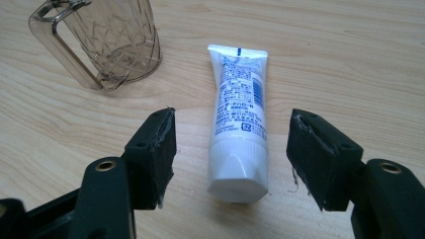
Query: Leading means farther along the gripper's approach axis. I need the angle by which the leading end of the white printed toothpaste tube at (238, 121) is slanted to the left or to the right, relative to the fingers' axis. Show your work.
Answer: Ends: upper (236, 43); lower (241, 202)
Axis, lower to upper (right, down, forward): [0.05, -0.76, 0.65]
Fingers: [0.00, -0.32, 0.95]
Result: 3 degrees to the right
